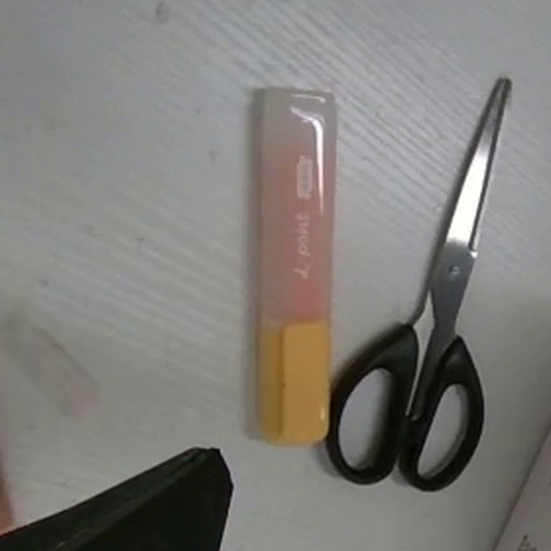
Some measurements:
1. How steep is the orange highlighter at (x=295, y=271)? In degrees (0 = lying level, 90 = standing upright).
3°
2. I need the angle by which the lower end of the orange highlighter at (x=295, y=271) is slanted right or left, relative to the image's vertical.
2° left
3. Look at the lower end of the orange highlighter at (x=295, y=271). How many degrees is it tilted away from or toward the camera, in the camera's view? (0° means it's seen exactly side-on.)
6° away from the camera
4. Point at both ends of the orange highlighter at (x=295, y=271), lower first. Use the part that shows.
(x=291, y=443) and (x=301, y=90)
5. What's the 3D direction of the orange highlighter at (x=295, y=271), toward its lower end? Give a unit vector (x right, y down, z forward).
(-0.04, 0.99, 0.10)
